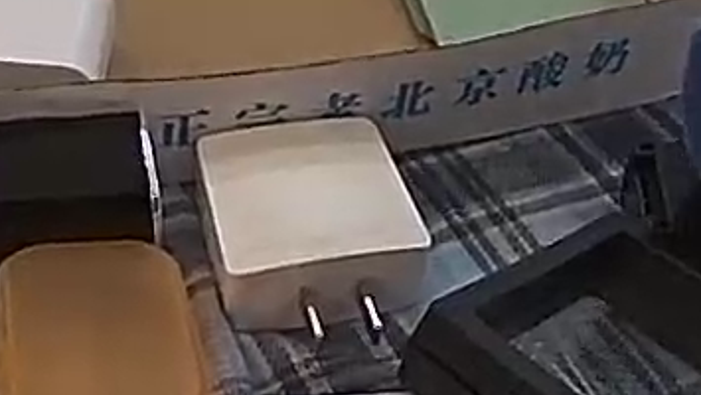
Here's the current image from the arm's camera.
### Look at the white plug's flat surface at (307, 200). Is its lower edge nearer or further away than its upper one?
Nearer

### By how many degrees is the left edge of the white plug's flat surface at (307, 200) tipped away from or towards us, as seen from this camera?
4 degrees towards us

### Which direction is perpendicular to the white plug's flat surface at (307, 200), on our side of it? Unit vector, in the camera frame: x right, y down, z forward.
[0.07, -0.72, -0.69]

